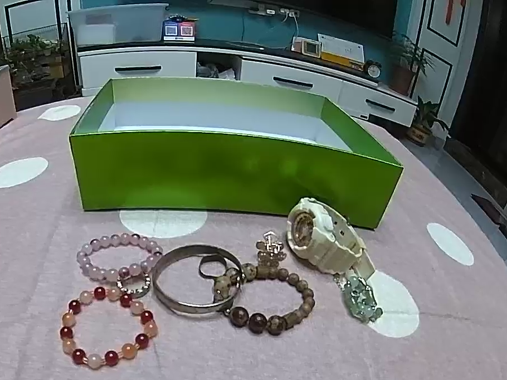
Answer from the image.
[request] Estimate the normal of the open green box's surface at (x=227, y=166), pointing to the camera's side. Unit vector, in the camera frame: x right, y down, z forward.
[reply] (0.16, 0.53, -0.83)
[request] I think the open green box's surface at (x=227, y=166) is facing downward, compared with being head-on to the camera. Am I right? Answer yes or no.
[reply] Yes
